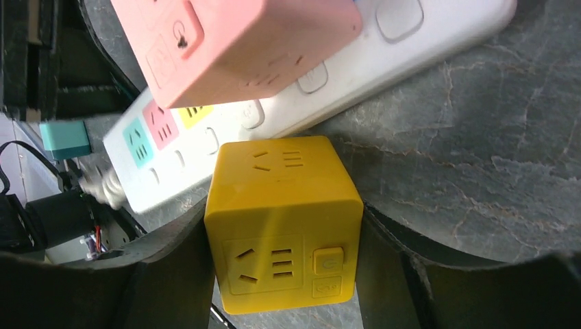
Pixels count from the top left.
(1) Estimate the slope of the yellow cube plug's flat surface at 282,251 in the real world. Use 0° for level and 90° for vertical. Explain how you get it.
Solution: Normal (right, down, forward): x=0.11, y=0.41, z=-0.91
Up: x=-0.57, y=0.25, z=-0.78
Result: 42°
